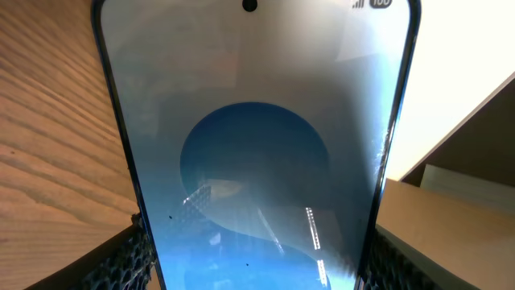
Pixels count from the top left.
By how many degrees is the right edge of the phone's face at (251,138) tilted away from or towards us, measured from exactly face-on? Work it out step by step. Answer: Normal (right, down, forward): x=-0.05, y=0.38, z=-0.92
Result: 5° towards
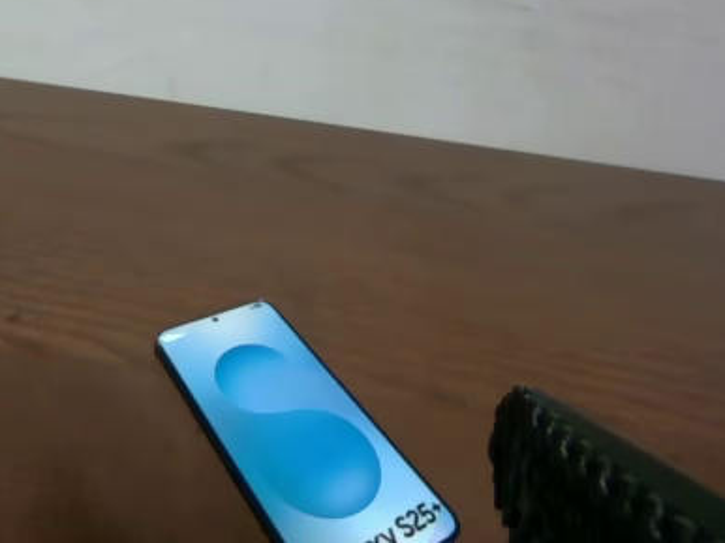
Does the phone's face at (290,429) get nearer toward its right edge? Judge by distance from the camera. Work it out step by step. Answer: Normal (right, down, forward): x=0.22, y=-0.77, z=-0.60
Result: Nope
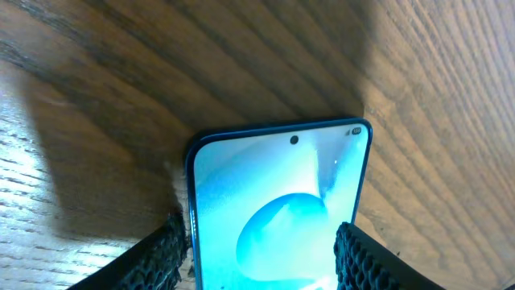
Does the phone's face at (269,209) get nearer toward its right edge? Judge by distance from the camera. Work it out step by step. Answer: Normal (right, down, forward): x=0.36, y=0.35, z=-0.87
Result: Nope
